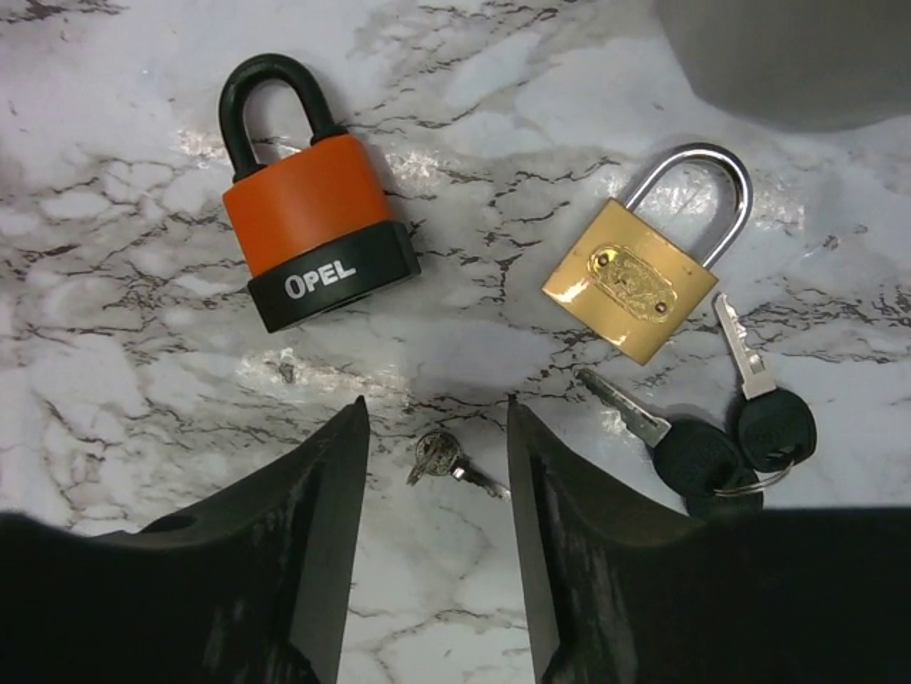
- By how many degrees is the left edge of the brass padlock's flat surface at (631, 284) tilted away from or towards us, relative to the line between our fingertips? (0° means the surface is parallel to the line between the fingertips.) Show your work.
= Normal (right, down, forward): (-0.19, 0.20, -0.96)
Line between the fingertips: (1.00, -0.01, -0.01)
Result: Away by 10 deg
